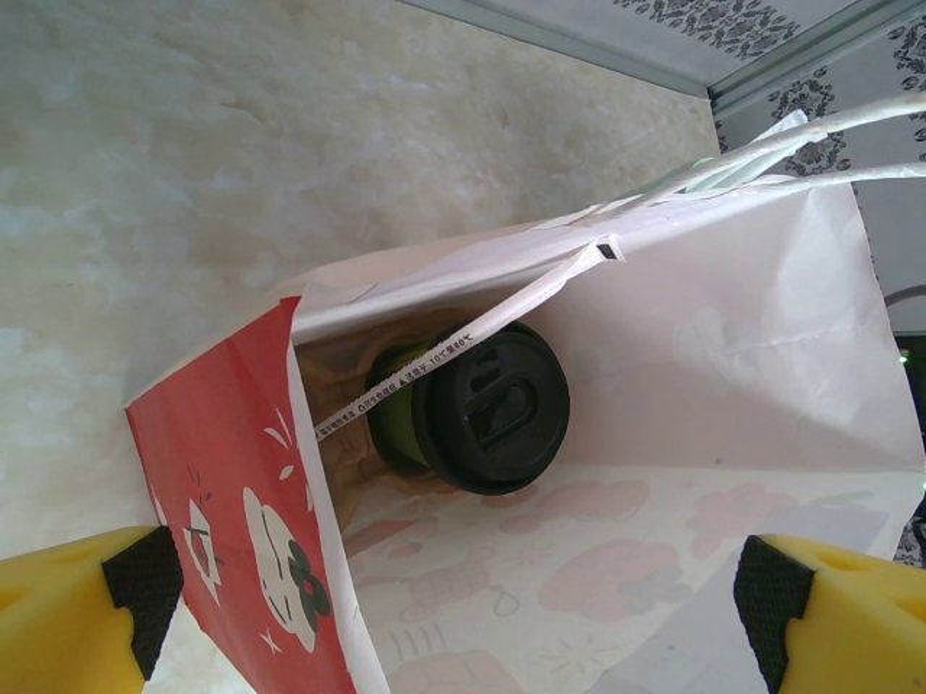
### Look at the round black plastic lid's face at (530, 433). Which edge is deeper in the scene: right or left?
The right edge

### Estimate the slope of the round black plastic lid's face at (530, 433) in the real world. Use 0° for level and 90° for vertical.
7 deg

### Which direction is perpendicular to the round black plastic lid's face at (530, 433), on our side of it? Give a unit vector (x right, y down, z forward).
[0.53, -0.09, -0.84]

